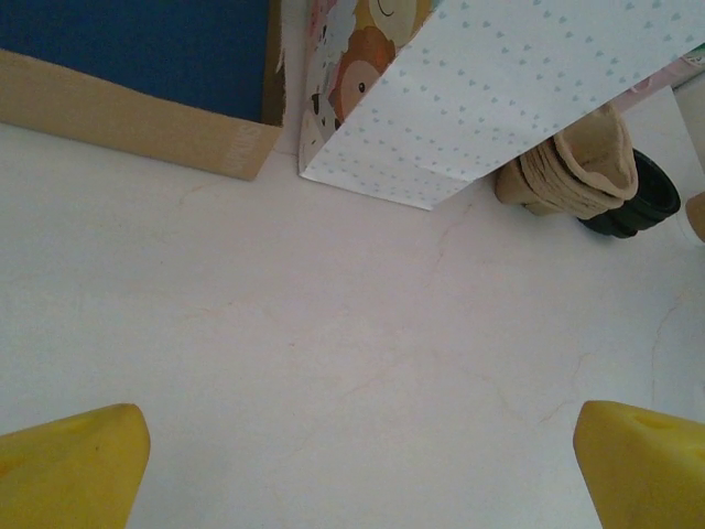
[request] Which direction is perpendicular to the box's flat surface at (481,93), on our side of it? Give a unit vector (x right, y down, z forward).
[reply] [-0.01, 0.91, -0.40]
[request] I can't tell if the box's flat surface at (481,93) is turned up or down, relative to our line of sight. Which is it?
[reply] down
